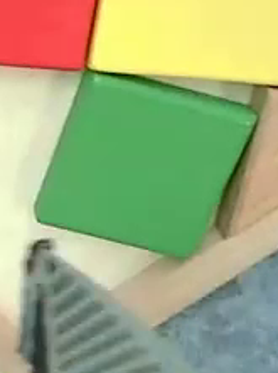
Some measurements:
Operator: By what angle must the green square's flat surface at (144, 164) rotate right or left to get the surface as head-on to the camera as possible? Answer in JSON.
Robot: {"turn": "left", "degrees": 13}
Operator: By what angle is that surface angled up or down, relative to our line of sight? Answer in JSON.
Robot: {"direction": "down", "degrees": 25}
